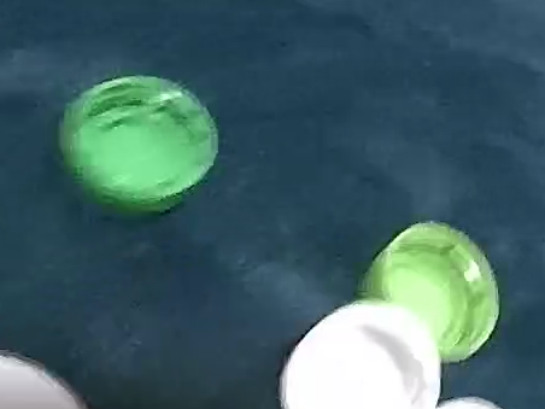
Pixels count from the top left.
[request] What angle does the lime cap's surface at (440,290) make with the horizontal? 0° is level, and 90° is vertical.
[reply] 7°
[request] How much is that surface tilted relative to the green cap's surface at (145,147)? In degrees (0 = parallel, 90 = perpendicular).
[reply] 6°
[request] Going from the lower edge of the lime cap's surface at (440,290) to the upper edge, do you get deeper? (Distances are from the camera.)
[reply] yes
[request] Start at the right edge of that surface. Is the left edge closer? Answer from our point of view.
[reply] yes
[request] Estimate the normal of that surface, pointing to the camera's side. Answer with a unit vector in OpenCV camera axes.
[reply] [0.23, -0.42, -0.88]
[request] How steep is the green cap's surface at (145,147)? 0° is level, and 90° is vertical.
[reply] 8°
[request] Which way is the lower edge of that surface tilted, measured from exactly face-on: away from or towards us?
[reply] towards us
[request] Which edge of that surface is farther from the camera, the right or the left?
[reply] the right edge
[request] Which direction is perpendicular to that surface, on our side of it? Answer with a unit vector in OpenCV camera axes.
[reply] [0.29, -0.35, -0.89]
